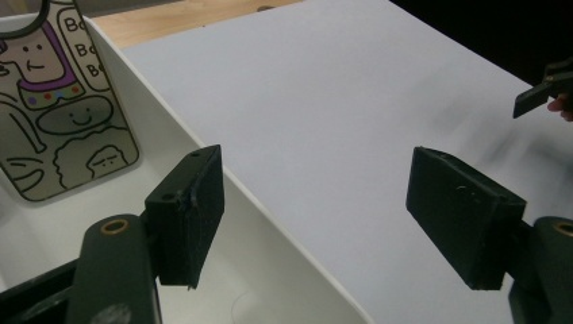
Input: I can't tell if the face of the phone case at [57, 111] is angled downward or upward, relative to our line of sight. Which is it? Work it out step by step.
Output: Normal (right, down, forward): [0.63, 0.29, -0.72]
Result: Down.
